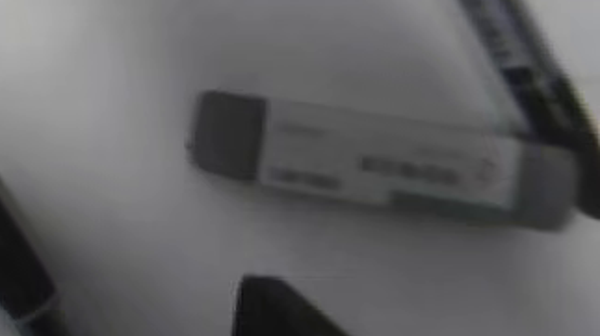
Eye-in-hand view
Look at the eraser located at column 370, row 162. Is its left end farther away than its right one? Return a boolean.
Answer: false
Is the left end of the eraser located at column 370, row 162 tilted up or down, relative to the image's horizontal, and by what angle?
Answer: up by 9°
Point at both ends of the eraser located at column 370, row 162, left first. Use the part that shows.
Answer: column 193, row 135 and column 577, row 193
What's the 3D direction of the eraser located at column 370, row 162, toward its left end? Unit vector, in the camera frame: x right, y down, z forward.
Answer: (-0.97, -0.14, -0.21)
